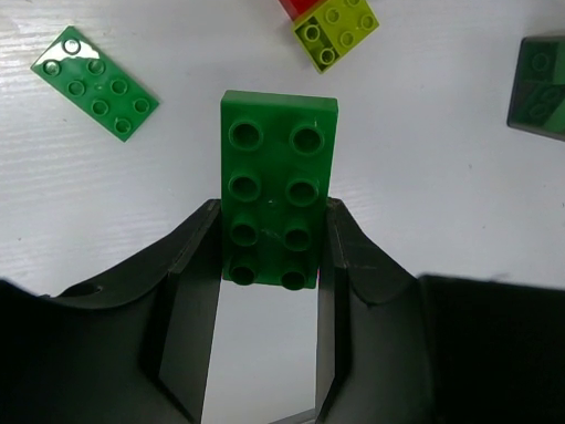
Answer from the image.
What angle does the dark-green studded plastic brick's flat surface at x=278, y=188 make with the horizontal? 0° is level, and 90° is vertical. 26 degrees
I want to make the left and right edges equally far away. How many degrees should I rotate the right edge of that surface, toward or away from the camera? Turn it 6 degrees away from the camera
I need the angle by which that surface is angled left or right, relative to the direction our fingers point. 5 degrees left
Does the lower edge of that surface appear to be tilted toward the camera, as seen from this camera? No
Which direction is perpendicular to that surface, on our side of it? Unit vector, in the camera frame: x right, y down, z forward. [-0.08, 0.55, -0.83]
